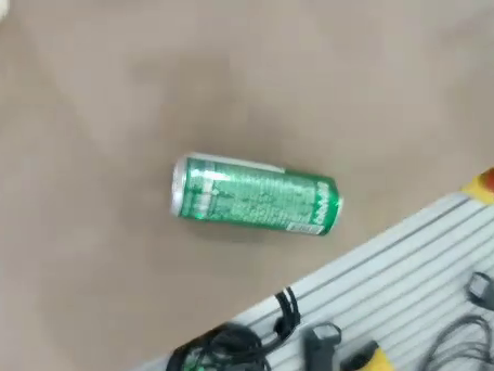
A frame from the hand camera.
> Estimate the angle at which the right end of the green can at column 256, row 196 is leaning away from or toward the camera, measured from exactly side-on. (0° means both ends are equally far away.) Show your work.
Ends: right column 340, row 213; left column 172, row 182
Axis, left to right (right, down, forward): x=0.95, y=0.18, z=0.26
Result: 18 deg away
